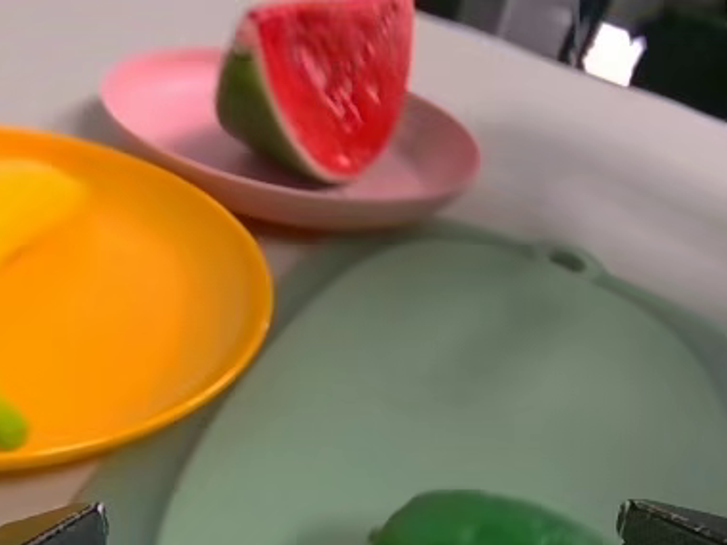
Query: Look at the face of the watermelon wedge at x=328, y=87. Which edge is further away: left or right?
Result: The right edge.
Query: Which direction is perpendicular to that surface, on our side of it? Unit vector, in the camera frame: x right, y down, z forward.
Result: (0.84, 0.14, -0.52)
